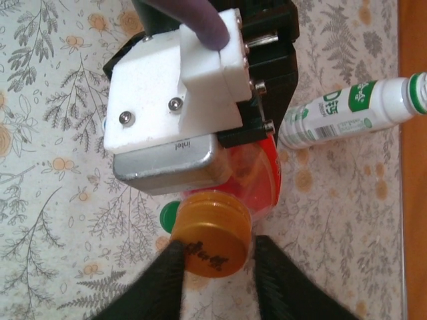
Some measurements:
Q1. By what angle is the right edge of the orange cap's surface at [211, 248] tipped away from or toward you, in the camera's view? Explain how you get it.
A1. Normal (right, down, forward): [-0.09, 0.42, -0.90]
Result: toward by 7 degrees

